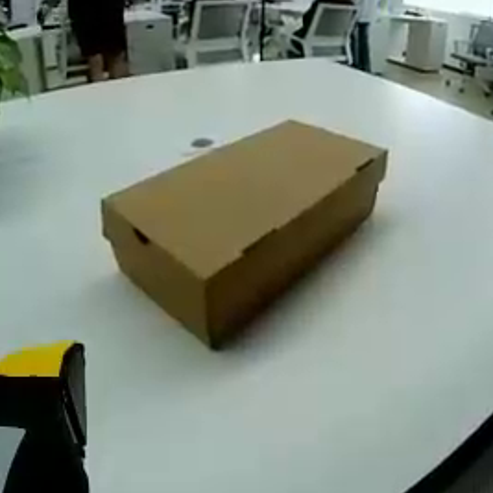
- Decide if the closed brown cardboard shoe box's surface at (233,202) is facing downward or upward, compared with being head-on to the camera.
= Upward
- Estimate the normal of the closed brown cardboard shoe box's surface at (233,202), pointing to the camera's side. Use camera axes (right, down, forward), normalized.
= (-0.02, -0.78, -0.63)
